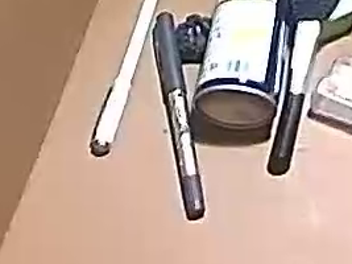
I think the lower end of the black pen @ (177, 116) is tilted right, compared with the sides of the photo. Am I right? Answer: Yes.
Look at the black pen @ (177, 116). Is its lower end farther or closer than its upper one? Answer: Closer.
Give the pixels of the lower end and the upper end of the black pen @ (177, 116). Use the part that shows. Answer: (197, 219) and (158, 13)
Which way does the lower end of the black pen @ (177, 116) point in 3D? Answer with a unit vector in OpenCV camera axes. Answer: x=0.16, y=0.90, z=-0.41
